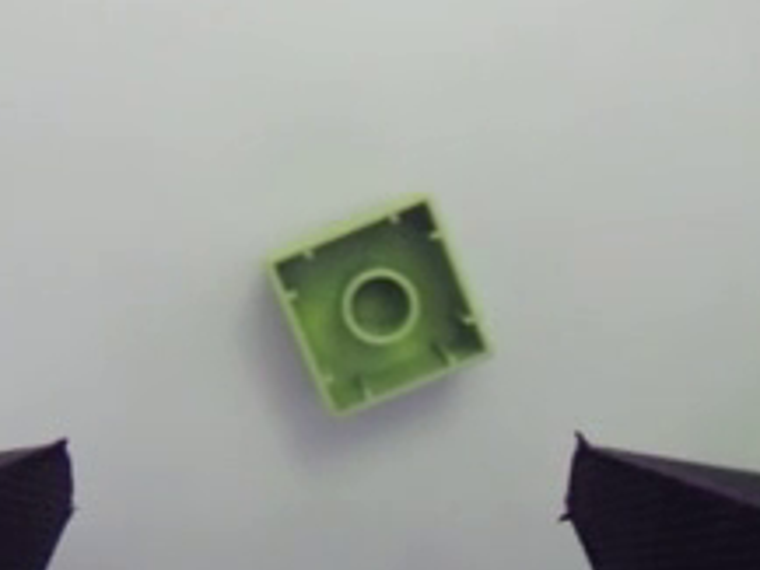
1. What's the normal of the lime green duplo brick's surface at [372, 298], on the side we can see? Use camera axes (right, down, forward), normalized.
x=0.05, y=0.12, z=-0.99
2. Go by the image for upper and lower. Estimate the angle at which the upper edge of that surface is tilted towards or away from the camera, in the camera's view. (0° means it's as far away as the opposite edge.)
towards by 8 deg
